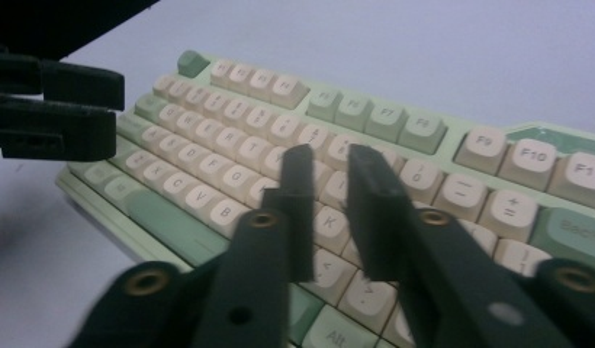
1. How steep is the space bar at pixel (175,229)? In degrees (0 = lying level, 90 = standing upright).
2 degrees
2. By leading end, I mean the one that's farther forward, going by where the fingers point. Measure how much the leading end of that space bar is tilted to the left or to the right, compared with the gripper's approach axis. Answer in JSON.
{"direction": "left", "degrees": 54}
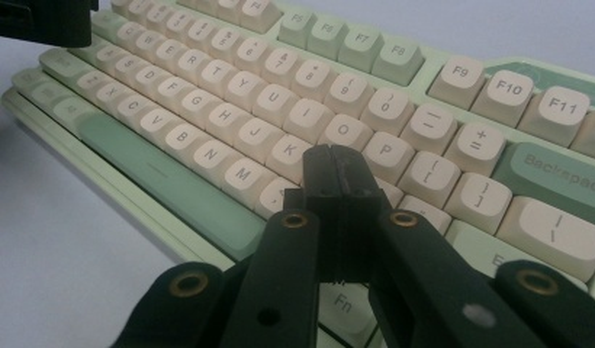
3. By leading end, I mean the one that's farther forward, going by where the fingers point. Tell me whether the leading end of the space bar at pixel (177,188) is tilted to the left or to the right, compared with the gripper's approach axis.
Left
